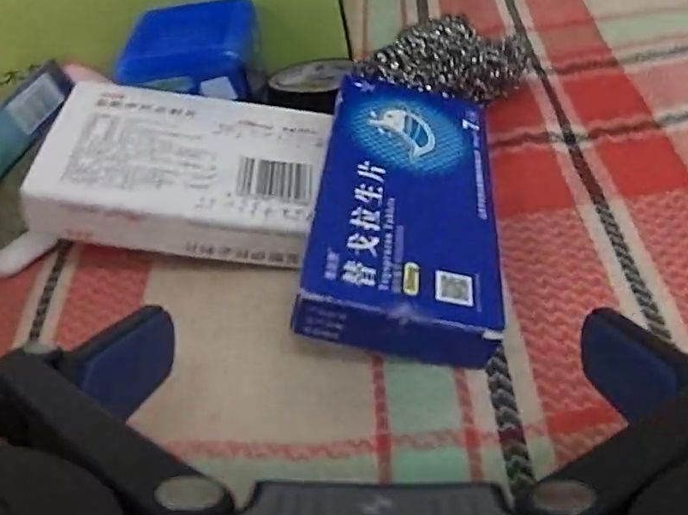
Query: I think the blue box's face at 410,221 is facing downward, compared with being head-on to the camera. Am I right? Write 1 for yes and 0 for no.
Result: 0
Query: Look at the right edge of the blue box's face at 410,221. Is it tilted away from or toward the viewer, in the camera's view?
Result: Away.
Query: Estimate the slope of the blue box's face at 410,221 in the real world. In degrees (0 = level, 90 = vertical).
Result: 19 degrees.
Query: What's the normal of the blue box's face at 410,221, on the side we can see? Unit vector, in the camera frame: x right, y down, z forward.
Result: x=0.17, y=-0.63, z=-0.76
